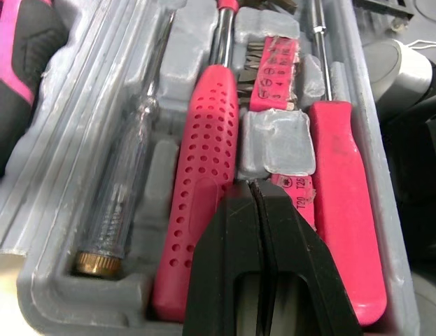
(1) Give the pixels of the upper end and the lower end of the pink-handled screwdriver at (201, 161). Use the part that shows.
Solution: (237, 0) and (167, 320)
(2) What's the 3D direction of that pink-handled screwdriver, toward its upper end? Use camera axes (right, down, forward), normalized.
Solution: (0.16, -0.88, 0.45)
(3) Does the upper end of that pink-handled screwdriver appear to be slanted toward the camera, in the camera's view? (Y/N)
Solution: N
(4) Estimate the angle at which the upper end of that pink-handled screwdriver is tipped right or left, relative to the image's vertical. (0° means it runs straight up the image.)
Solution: right by 12°
